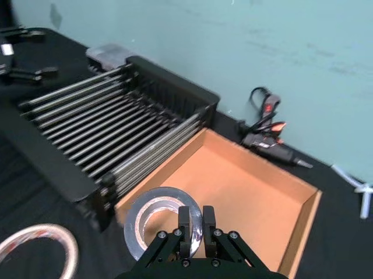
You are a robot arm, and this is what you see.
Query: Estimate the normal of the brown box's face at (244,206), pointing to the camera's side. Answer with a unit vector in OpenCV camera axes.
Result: [0.11, -0.73, -0.67]
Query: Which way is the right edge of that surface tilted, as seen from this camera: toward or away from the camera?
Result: Away.
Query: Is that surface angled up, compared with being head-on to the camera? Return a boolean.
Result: True
